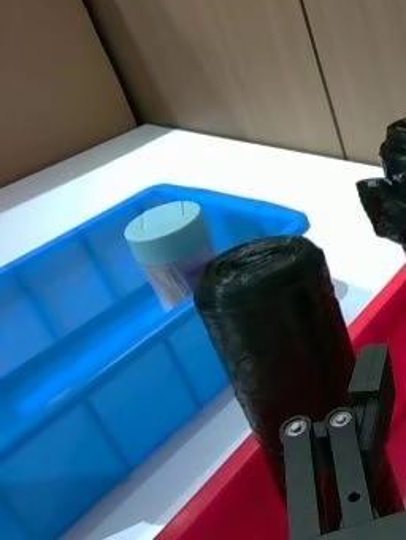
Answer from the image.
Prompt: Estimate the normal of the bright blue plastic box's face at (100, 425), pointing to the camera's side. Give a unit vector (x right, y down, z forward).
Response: [0.62, 0.28, -0.73]

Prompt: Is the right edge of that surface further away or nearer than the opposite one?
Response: further away

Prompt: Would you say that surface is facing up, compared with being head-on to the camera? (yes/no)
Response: no

